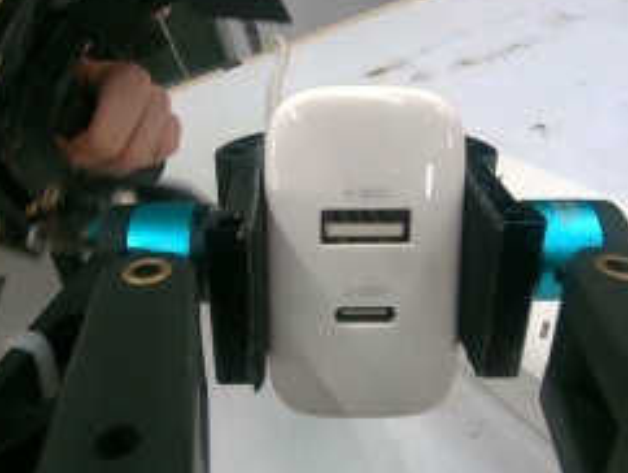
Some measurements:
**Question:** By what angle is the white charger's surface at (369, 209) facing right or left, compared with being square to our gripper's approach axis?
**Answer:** 3 degrees left

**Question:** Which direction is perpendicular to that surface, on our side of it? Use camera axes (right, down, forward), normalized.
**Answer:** (-0.04, 0.17, -0.99)

